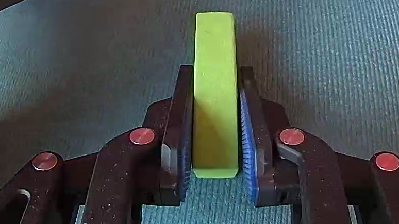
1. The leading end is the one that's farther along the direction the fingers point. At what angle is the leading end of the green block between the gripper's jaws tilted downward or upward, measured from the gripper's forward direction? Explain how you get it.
Ends: upper (214,12); lower (216,178)
Axis, lower to upper (right, down, forward): (0.01, -0.94, 0.34)
Fingers: (0.04, -0.59, 0.81)
Result: 34 degrees up
